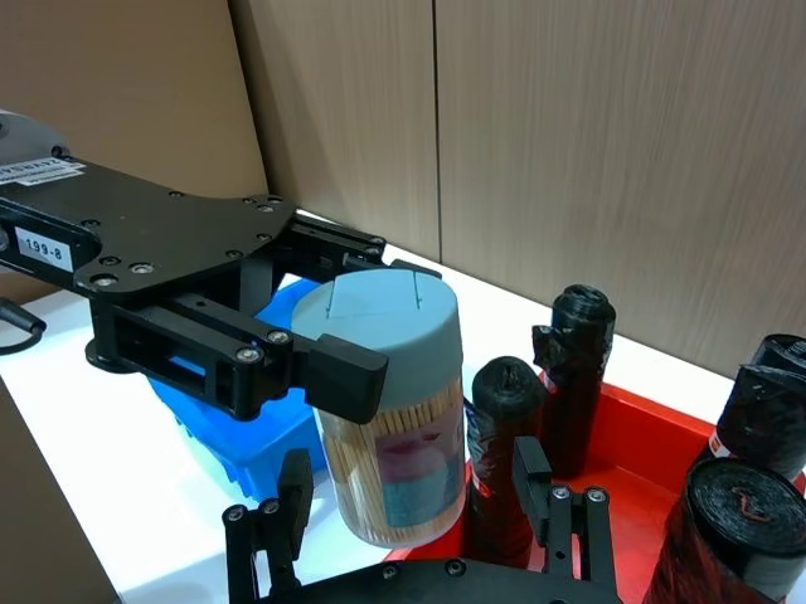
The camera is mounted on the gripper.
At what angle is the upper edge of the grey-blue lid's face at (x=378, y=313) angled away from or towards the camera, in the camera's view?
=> 59° away from the camera
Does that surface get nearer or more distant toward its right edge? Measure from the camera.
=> nearer
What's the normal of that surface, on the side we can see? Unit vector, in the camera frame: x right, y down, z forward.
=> (-0.07, -0.87, -0.49)
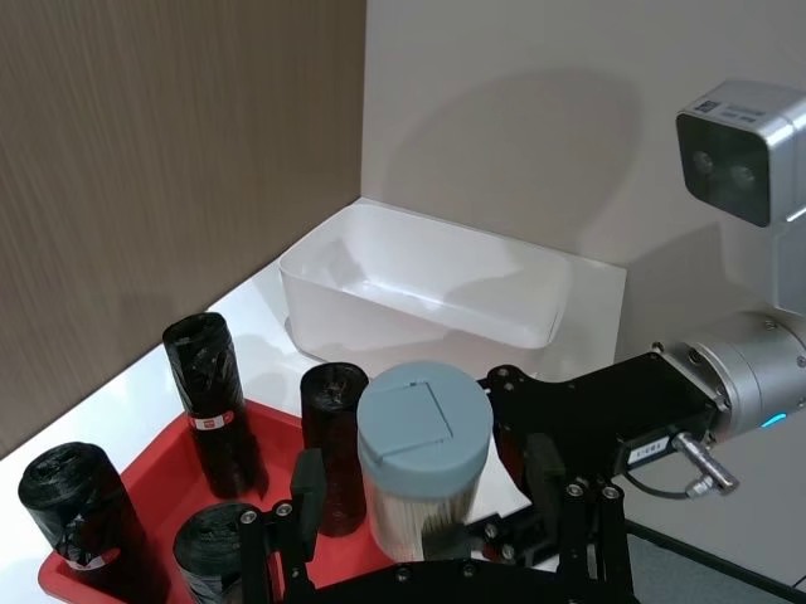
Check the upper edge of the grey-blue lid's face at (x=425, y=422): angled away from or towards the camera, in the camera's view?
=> away from the camera
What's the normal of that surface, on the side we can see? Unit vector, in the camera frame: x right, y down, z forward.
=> (-0.02, -0.76, -0.65)
